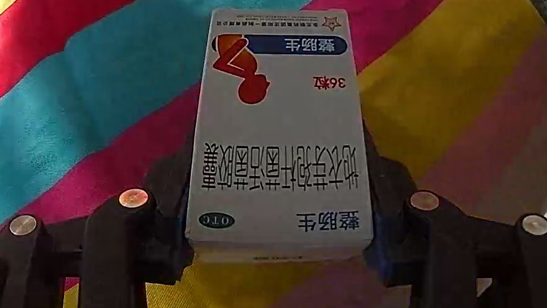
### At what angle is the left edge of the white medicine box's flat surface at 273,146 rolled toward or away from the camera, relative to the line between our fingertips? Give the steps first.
Normal (right, down, forward): (0.03, -0.31, -0.95)
Line between the fingertips: (1.00, 0.00, 0.00)
Result: toward by 1°

